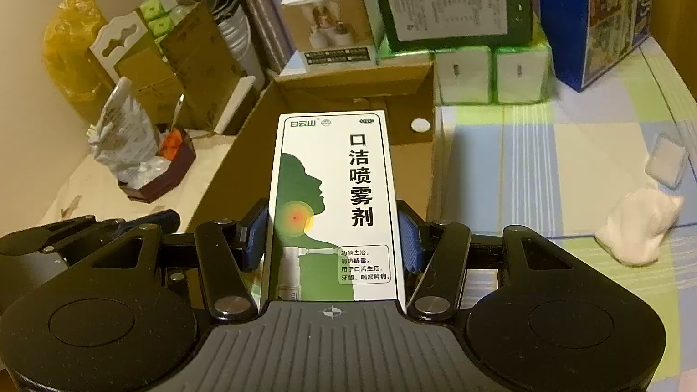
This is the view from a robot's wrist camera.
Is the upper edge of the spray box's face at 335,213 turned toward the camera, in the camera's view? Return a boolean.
False

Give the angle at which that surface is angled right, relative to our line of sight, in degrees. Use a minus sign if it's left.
-3

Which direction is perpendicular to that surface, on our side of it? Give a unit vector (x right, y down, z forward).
[-0.02, -0.50, -0.87]

